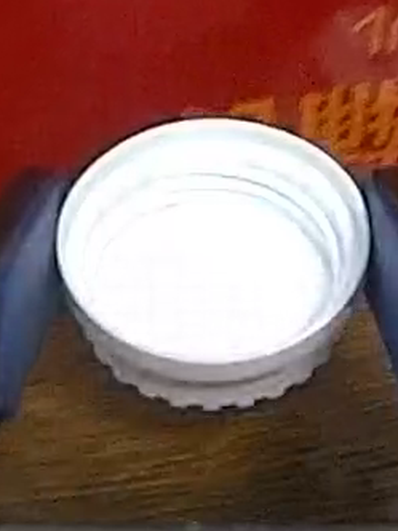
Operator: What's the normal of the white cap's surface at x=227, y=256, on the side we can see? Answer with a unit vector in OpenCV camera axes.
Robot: [-0.06, -0.47, -0.88]
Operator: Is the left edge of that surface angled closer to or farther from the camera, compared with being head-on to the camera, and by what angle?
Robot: 3 deg farther from the camera
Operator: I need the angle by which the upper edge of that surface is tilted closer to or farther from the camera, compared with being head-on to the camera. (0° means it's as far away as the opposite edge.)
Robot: 29 deg farther from the camera
